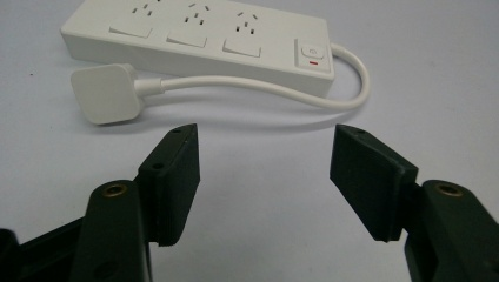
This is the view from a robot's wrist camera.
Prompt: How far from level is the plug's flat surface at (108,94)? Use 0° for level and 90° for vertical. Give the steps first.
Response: Normal (right, down, forward): (0.17, 0.42, -0.89)
Up: (0.14, -0.55, -0.83)
Result: 58 degrees

